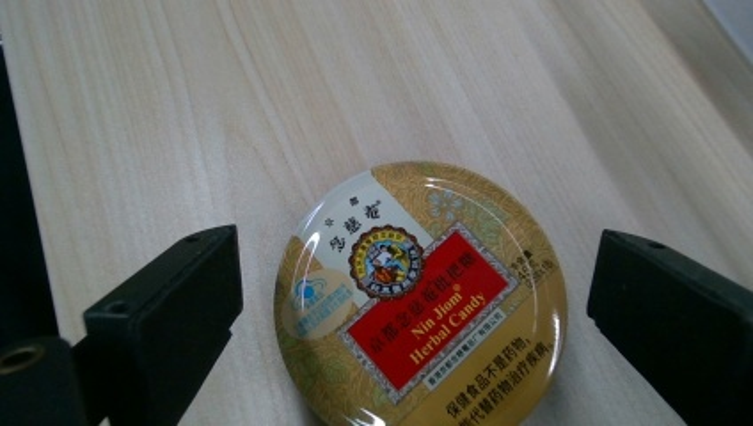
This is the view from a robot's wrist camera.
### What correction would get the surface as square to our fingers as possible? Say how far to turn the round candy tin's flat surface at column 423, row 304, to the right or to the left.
turn it to the right by 3 deg

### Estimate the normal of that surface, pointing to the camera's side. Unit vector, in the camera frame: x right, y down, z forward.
(-0.03, -0.25, -0.97)

